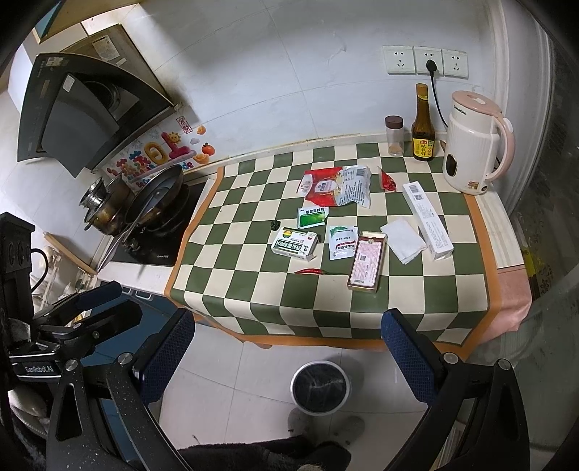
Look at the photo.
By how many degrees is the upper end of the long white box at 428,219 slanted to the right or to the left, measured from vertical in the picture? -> To the left by 27 degrees
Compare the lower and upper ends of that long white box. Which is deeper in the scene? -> The upper end
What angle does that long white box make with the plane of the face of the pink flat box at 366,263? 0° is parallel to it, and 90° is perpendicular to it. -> 0 degrees
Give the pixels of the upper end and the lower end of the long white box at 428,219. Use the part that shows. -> 407,181 and 445,258
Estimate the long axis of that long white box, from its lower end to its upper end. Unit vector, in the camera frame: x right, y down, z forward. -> (-0.03, -0.78, 0.63)
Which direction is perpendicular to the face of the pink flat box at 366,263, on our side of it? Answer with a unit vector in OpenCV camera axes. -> (-0.33, -0.59, -0.74)
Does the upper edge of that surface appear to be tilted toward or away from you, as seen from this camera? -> Away from me
